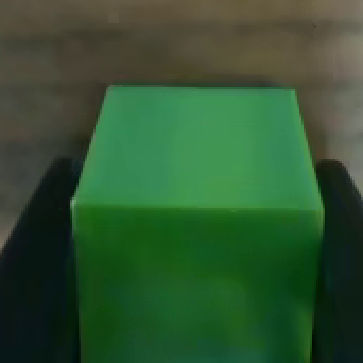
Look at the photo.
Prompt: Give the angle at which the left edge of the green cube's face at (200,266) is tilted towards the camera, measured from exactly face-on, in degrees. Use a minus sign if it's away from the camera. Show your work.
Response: Normal (right, down, forward): (-0.03, 0.51, -0.86)
Result: -1

